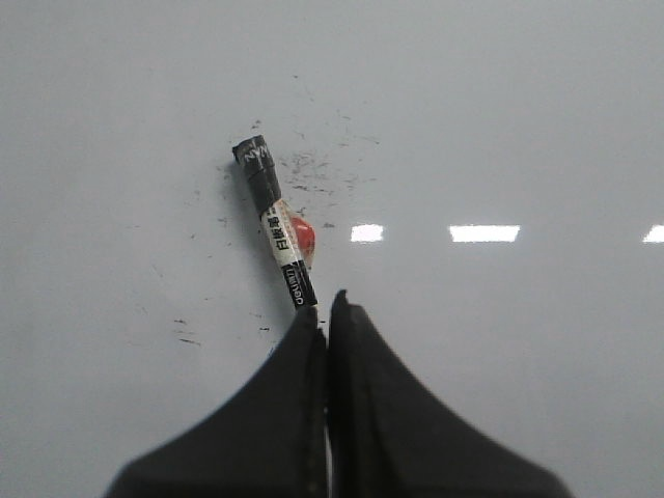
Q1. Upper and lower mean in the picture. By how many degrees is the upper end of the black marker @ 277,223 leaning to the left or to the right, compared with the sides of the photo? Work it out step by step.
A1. Ends: upper 247,139; lower 307,307
Result: left by 20°

